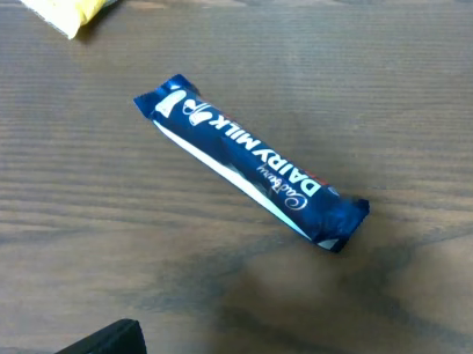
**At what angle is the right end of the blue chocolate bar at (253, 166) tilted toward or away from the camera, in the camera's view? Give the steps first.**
Ends: right (350, 237); left (144, 85)
Axis, left to right (right, down, forward): [0.71, 0.55, -0.44]
Result: toward the camera by 28 degrees

